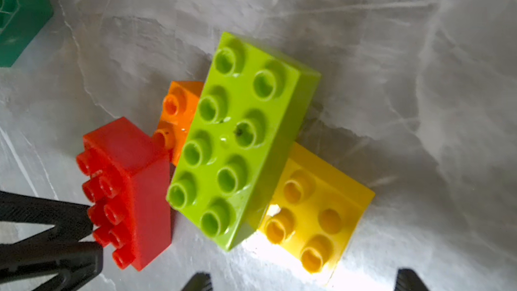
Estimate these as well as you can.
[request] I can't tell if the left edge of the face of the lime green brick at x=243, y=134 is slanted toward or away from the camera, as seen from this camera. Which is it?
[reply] Away.
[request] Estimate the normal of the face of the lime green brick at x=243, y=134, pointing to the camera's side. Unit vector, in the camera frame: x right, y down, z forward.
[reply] [-0.52, 0.14, -0.84]
